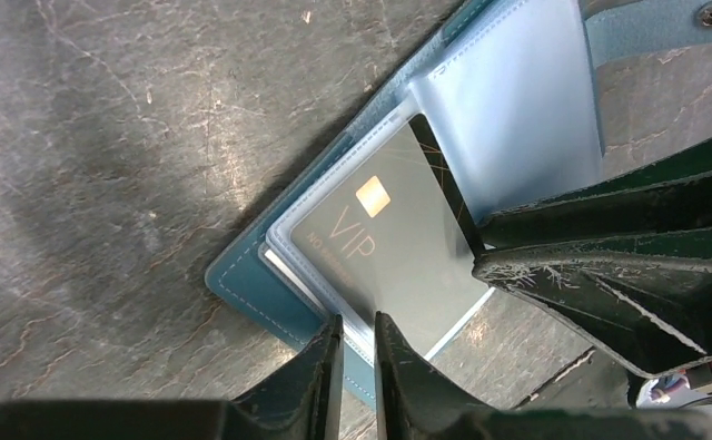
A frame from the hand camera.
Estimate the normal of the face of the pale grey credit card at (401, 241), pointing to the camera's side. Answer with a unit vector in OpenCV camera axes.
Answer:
x=0.49, y=0.32, z=-0.81
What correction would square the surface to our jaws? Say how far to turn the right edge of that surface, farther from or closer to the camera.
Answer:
turn it 30 degrees closer to the camera
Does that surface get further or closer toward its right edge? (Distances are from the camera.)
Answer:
further
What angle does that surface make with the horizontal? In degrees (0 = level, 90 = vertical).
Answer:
4 degrees
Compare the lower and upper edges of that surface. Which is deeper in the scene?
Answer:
lower
